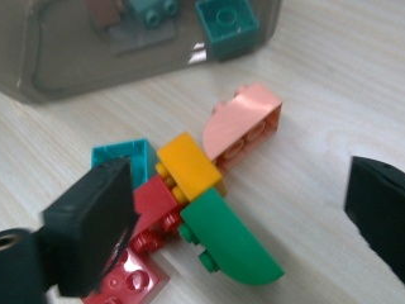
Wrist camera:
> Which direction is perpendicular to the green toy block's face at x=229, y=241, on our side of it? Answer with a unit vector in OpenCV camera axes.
[-0.18, -0.36, -0.91]
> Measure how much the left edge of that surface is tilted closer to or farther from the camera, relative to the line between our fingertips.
8 deg farther
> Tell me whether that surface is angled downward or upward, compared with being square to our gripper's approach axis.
up
